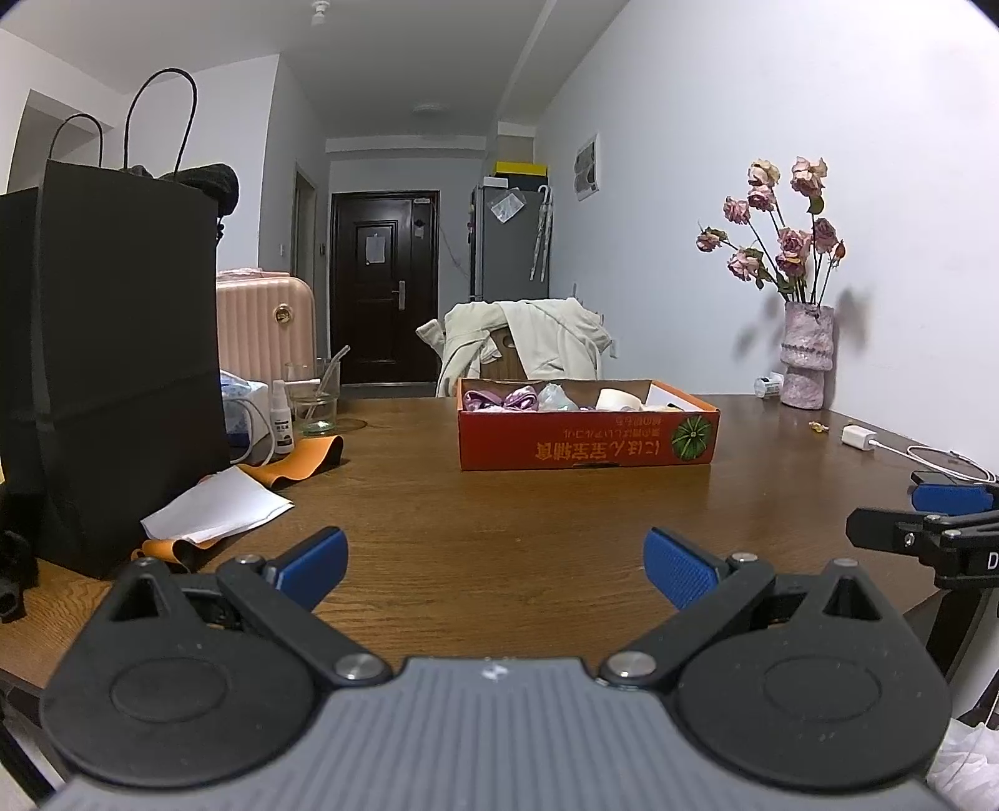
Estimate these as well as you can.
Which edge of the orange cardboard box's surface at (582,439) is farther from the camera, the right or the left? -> The right edge.
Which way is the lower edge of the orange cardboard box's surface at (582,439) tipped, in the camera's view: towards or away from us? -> Away from us.
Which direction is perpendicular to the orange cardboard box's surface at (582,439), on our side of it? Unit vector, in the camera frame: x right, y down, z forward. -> [0.08, 0.27, -0.96]
